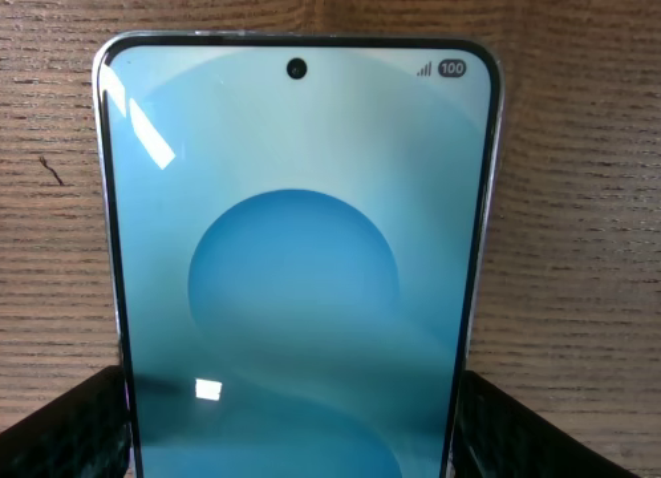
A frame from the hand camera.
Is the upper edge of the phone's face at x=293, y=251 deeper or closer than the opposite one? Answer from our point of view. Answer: Closer.
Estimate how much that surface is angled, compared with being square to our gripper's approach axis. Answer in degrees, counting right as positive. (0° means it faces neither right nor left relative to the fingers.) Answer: 0
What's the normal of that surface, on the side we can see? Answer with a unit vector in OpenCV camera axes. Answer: [0.07, 0.27, -0.96]
